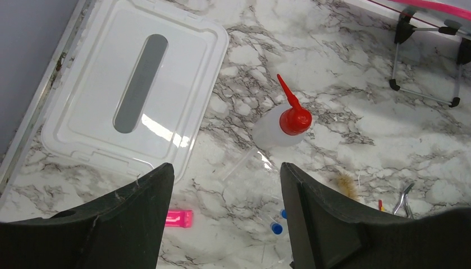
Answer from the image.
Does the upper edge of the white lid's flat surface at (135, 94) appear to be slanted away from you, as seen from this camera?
Yes.
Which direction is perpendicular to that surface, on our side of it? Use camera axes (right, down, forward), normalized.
(0.14, -0.14, -0.98)
